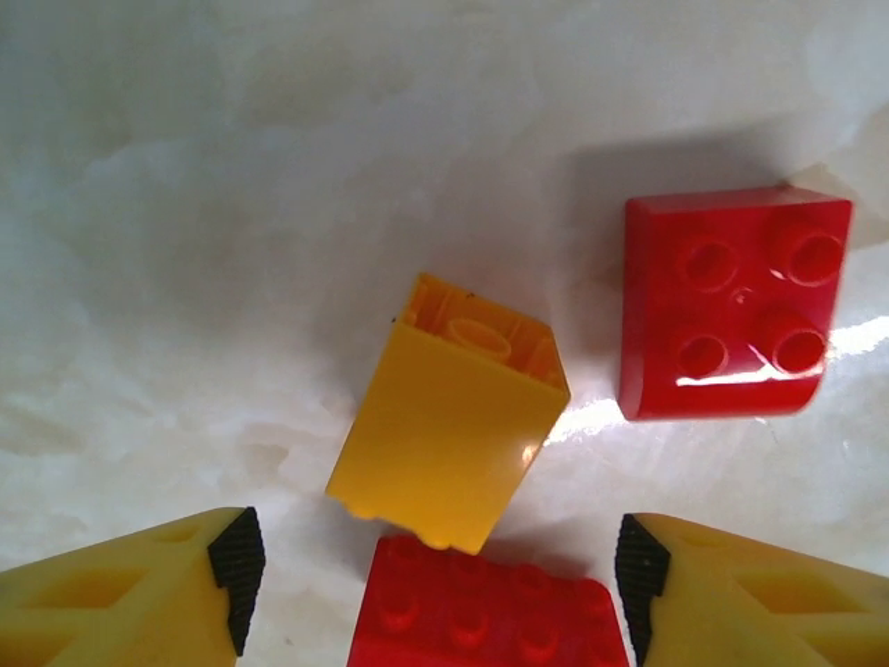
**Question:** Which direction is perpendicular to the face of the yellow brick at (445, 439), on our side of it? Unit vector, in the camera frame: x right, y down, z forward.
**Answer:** [-0.12, 0.34, -0.93]

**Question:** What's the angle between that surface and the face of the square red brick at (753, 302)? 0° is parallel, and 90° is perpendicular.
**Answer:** 4°

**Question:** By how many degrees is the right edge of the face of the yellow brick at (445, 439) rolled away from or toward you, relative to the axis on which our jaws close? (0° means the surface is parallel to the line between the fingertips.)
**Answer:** toward by 7°

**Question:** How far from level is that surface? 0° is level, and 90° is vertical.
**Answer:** 3°

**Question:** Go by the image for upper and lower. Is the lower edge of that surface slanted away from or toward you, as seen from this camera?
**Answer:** away

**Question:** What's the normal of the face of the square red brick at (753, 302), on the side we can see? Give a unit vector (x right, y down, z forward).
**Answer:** [-0.06, 0.36, -0.93]

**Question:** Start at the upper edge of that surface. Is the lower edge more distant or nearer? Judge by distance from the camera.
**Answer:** more distant

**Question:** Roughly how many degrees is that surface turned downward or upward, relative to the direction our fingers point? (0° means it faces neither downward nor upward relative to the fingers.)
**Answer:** up by 4°

